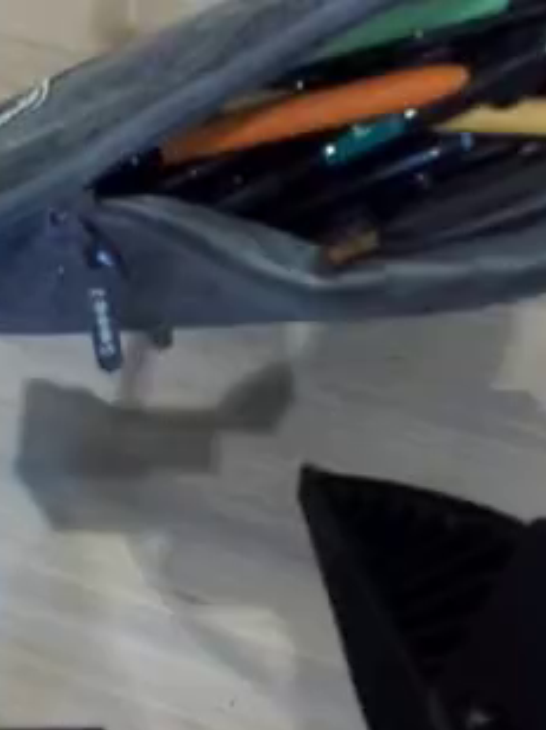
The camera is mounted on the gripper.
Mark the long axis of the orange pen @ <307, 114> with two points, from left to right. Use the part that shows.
<161, 151> and <469, 74>

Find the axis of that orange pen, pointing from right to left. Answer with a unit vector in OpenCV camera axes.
(-0.98, 0.16, 0.12)

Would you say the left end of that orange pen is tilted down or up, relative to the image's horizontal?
Down.

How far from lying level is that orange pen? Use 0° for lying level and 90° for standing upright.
4 degrees.

